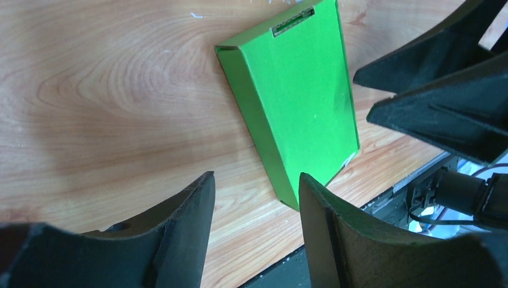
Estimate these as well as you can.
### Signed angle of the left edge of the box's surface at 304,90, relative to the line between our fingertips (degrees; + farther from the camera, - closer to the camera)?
-37

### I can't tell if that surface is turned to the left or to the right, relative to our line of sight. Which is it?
right

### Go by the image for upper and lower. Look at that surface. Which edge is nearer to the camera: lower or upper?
upper

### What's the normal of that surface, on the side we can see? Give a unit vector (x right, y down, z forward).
[0.59, 0.25, -0.77]

